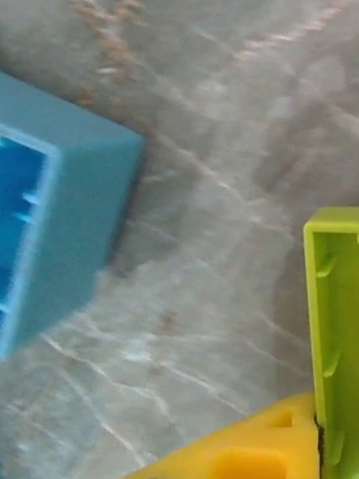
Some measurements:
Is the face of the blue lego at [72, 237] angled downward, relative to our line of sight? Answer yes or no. Yes
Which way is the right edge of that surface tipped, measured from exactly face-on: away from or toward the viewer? Away from the viewer
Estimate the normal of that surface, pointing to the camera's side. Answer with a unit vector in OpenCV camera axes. x=0.86, y=0.40, z=-0.30
